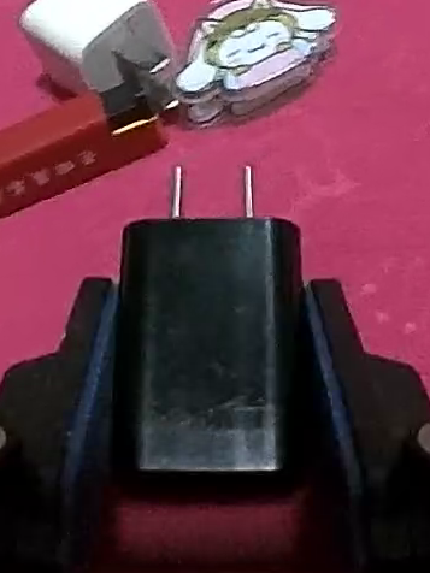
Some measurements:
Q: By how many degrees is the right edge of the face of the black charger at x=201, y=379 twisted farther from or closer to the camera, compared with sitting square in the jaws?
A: Closer by 2°
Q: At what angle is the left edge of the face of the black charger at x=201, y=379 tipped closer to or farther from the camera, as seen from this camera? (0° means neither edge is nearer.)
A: Farther by 3°
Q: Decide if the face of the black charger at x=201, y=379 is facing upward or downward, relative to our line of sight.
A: Up
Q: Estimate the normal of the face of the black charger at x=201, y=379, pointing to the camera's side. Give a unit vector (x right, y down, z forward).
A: [-0.03, -0.27, -0.96]
